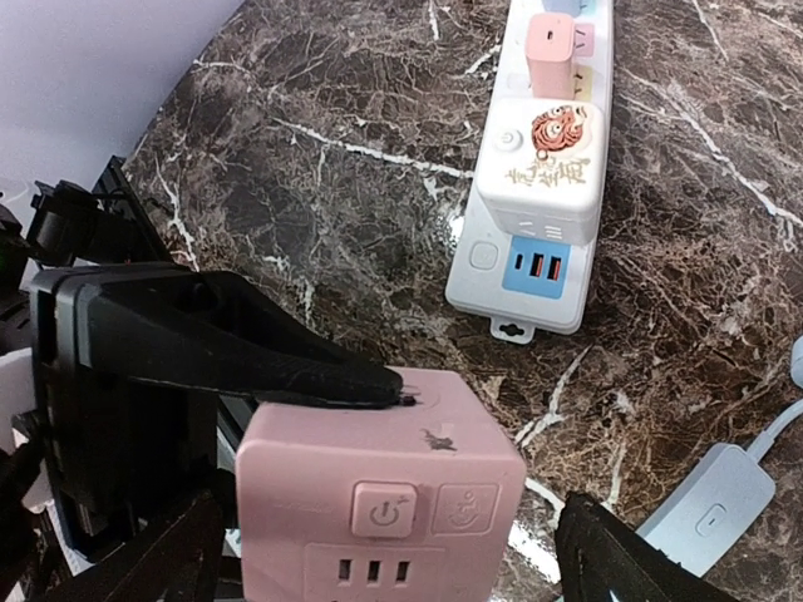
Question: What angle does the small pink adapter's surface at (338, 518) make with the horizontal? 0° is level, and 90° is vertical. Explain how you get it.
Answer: Normal (right, down, forward): [0.11, 0.12, -0.99]
Up: [-0.41, -0.20, -0.89]
Result: 35°

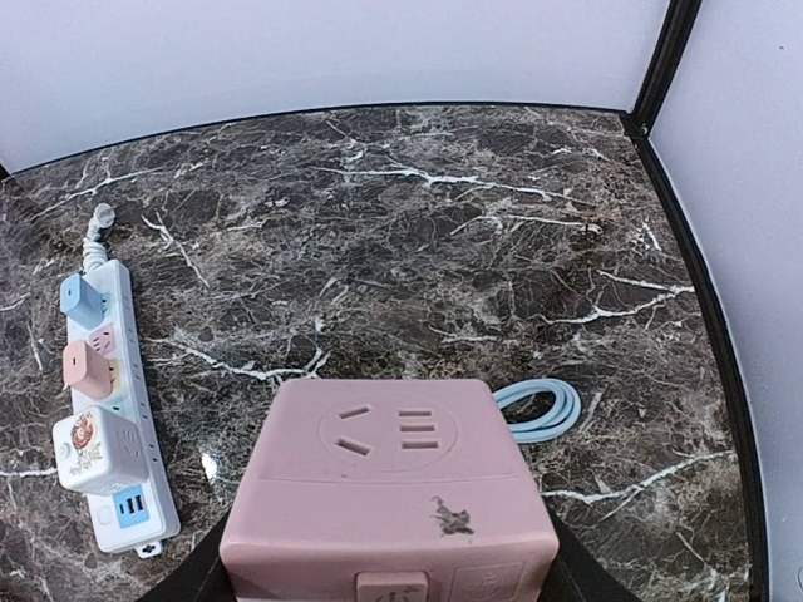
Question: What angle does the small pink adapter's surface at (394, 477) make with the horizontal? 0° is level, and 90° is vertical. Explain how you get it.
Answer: Normal (right, down, forward): [0.03, -0.94, -0.33]
Up: [-0.04, -0.48, -0.87]
Result: 42°

